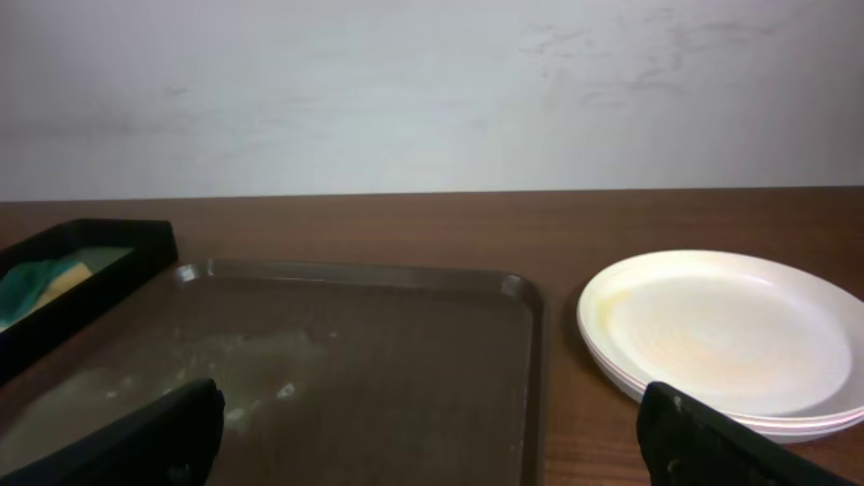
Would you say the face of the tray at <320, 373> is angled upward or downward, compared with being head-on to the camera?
Up.
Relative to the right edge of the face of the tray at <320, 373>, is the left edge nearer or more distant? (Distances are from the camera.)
More distant.
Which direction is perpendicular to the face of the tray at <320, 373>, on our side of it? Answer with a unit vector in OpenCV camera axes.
(-0.10, -0.87, -0.48)
